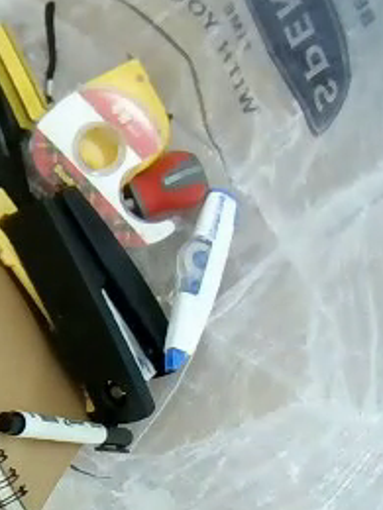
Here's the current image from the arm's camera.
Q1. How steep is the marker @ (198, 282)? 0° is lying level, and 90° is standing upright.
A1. 3 deg

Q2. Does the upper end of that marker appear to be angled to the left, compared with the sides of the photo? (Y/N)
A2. N

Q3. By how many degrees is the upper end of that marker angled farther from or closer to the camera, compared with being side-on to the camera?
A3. 11 deg farther from the camera

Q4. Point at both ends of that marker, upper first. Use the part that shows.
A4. (225, 191) and (169, 372)

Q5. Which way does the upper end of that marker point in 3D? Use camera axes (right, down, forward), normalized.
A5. x=0.30, y=-0.93, z=0.22

